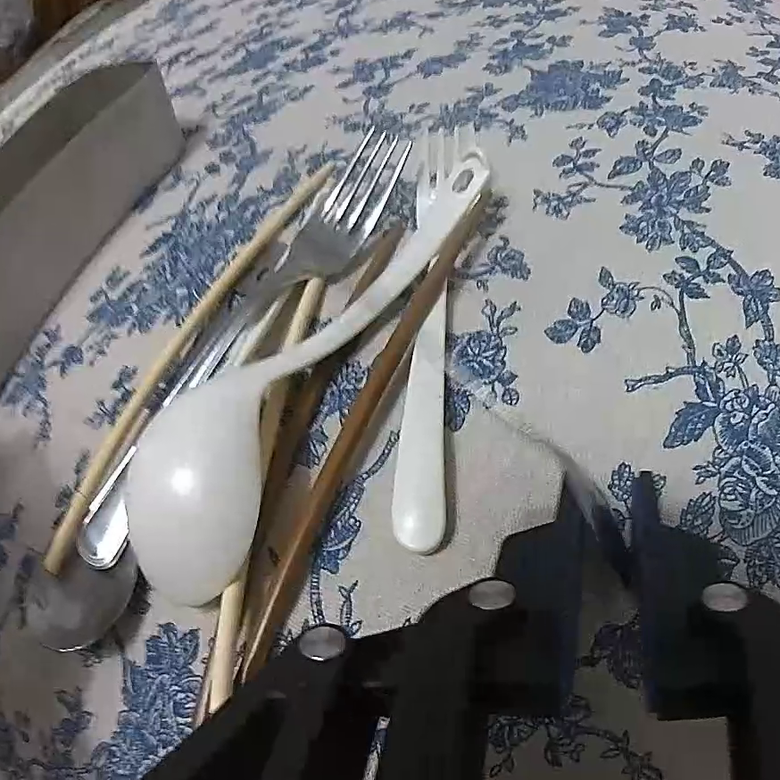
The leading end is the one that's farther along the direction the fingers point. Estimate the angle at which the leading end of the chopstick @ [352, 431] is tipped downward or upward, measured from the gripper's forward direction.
42° up
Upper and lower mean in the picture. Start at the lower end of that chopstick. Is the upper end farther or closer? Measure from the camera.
farther
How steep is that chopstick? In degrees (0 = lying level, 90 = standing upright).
4°
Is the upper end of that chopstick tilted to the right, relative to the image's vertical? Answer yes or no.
yes
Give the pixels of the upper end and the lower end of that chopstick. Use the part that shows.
[487, 193] and [249, 680]
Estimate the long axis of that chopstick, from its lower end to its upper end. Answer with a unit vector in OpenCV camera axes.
[0.44, -0.84, 0.32]
